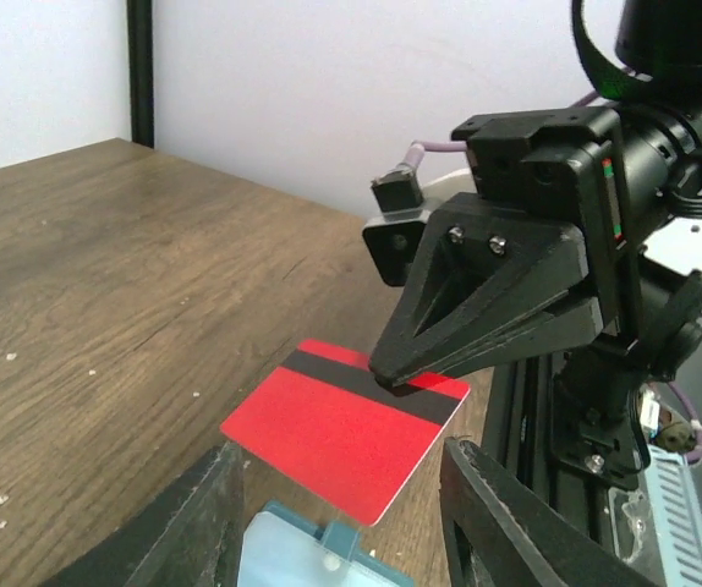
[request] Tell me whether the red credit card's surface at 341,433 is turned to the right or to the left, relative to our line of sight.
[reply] To the left.
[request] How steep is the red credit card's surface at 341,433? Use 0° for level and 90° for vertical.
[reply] 35 degrees.
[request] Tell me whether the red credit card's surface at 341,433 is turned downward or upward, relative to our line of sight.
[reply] Upward.
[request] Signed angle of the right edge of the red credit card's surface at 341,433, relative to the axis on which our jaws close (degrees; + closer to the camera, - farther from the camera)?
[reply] 24
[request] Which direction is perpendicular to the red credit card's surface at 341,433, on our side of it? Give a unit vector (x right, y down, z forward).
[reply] (-0.40, -0.77, -0.50)
